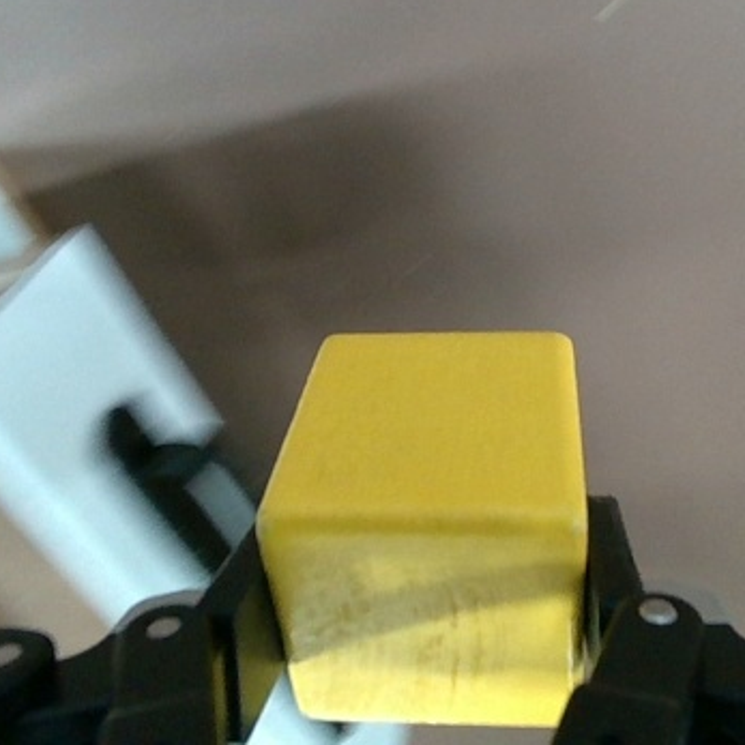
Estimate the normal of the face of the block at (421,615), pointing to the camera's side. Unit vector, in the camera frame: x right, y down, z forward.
x=-0.19, y=0.54, z=-0.82

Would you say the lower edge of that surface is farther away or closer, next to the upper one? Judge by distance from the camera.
farther away

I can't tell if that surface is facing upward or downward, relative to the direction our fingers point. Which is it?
down

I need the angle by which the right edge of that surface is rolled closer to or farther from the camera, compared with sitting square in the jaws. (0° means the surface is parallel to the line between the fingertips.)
4° closer

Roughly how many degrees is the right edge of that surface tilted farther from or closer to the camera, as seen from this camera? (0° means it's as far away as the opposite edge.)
11° closer

